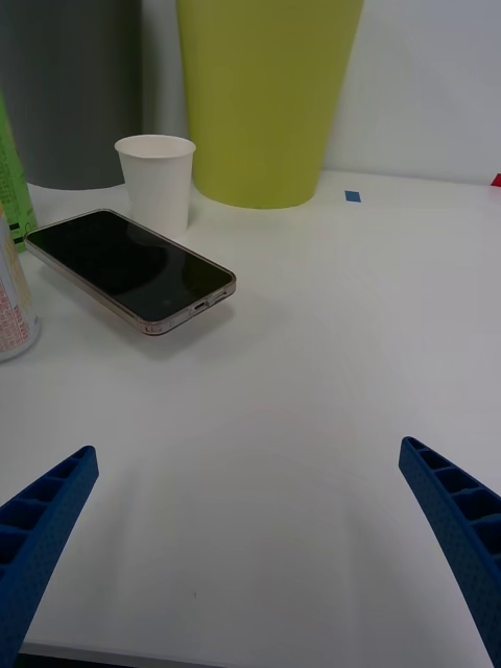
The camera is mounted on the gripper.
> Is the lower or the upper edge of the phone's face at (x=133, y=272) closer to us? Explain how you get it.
Normal (right, down, forward): x=0.07, y=-0.77, z=-0.63
Result: Lower
